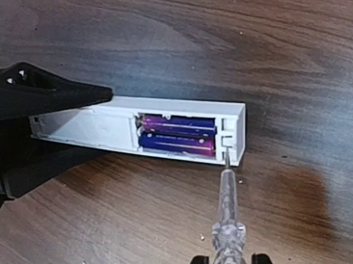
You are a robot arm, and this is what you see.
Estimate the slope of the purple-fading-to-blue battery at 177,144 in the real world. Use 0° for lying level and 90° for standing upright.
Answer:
6 deg
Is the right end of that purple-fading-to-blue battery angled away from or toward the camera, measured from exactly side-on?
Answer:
Toward the camera
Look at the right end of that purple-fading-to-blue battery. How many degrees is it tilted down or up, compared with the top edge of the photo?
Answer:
6 deg down
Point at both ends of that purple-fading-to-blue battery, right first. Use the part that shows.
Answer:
215,147 and 138,140
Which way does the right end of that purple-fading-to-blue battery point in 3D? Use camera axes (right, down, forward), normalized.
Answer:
[0.93, 0.08, -0.35]
